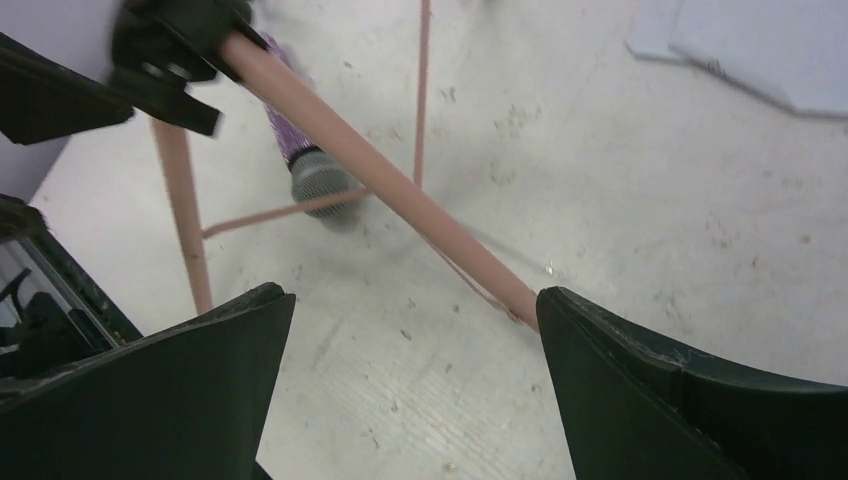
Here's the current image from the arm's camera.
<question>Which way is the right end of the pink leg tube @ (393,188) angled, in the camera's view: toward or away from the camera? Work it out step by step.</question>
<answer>Ends: right (544,321); left (225,40)
Axis, left to right (right, down, forward): (0.72, 0.62, 0.31)
Result: Away</answer>
